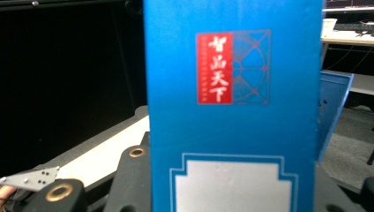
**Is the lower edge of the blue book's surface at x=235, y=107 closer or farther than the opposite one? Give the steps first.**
Normal (right, down, forward): x=-0.15, y=0.15, z=-0.98
Result: farther

